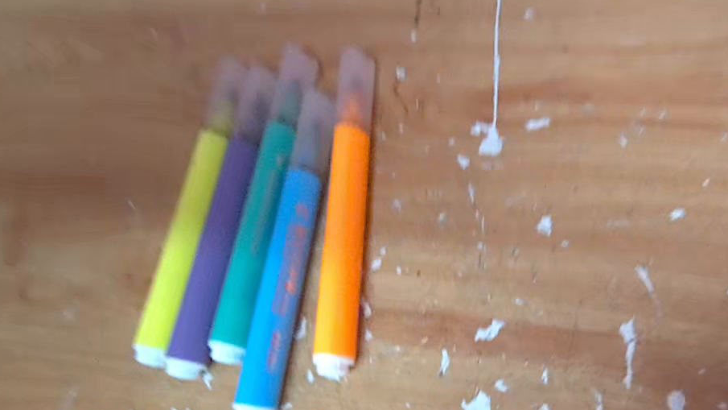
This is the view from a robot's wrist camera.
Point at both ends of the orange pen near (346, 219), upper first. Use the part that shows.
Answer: (361, 49) and (331, 380)
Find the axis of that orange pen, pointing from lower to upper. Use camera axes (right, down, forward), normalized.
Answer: [0.09, -0.89, 0.44]
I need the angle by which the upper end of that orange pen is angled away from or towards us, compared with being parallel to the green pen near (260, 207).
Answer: 3 deg away from us.
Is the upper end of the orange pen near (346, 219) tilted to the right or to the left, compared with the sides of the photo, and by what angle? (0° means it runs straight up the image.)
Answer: 5 deg to the right.
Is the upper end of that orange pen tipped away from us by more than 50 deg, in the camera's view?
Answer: No.
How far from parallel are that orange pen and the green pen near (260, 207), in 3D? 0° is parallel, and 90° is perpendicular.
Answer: 7 deg.
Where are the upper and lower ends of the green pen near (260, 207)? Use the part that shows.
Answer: (299, 47) and (222, 364)
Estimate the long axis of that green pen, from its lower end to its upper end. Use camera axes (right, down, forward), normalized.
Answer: [0.20, -0.90, 0.39]
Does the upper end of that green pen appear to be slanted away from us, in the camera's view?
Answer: Yes.
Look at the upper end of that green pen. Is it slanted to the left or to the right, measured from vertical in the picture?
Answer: To the right.
